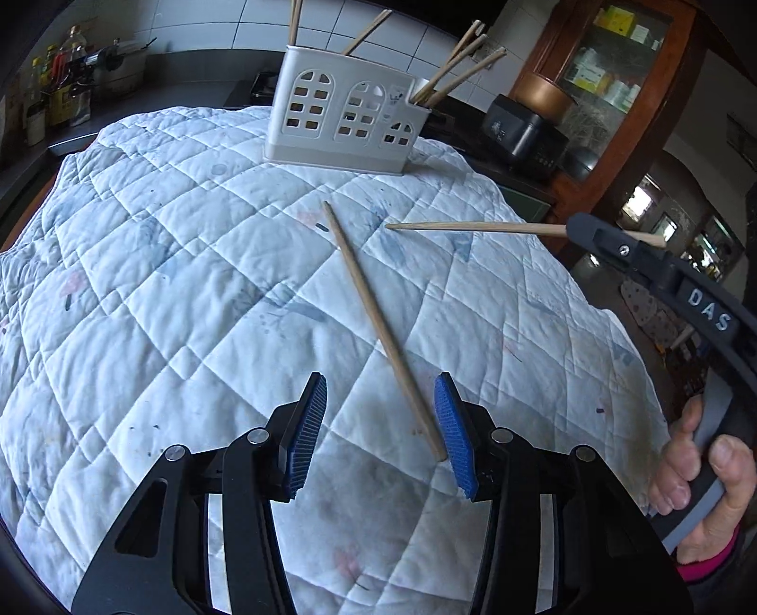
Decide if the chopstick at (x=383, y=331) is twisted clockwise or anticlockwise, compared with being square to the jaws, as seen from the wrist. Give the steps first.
Ends: upper (x=323, y=202); lower (x=444, y=459)
Axis, lower to upper (right, down, forward): [-0.37, -0.78, 0.50]
Fingers: [0.00, -0.27, 0.96]
Result: Anticlockwise
